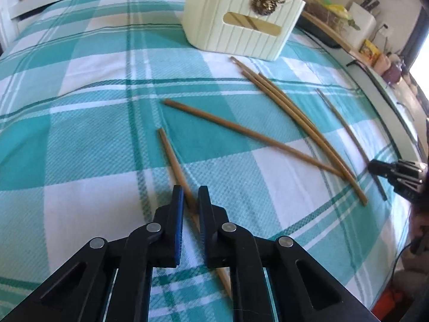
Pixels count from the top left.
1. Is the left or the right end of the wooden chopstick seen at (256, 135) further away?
the right end
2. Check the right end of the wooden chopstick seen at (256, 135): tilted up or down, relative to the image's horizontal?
down
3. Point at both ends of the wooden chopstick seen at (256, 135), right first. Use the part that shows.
(344, 177) and (163, 100)
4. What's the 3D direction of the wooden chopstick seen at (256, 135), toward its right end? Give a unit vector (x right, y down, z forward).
x=0.93, y=0.35, z=0.13
